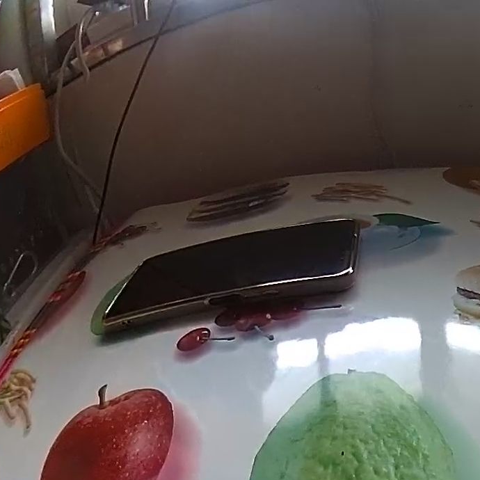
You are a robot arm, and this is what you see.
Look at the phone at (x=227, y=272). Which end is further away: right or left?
Left
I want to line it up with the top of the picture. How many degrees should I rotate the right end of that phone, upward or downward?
Turn it 12° down
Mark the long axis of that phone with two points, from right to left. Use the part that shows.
(x=361, y=251) and (x=98, y=309)
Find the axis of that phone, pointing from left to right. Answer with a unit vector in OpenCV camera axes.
(0.94, -0.16, -0.31)
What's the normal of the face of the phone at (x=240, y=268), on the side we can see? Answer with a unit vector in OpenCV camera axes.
(-0.29, -0.86, -0.41)
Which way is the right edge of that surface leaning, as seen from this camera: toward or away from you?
Toward
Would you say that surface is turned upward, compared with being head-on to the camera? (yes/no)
Yes
